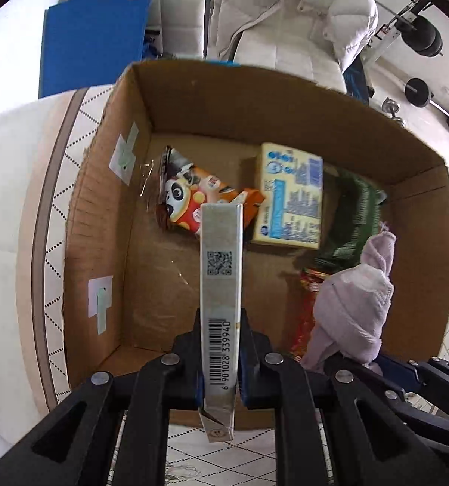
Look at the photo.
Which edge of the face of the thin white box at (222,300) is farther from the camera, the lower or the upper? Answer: The lower edge
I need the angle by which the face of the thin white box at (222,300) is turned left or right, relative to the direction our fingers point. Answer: 0°
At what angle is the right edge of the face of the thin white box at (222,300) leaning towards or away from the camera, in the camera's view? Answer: Away from the camera by 2°
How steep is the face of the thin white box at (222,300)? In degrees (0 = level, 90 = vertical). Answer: 12°
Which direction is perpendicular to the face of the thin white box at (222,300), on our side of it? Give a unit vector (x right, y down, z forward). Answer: (0.04, 0.14, -0.99)
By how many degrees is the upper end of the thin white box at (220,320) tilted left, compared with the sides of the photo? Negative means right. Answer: -2
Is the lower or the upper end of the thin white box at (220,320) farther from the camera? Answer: The lower end
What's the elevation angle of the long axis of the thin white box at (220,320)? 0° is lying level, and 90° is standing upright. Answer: 12°
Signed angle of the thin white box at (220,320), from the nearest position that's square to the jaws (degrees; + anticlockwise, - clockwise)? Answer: -1
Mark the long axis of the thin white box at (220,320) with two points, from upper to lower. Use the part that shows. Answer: (223,197) and (217,441)
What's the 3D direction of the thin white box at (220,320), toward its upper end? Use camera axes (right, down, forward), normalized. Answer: (0.02, -0.99, -0.14)
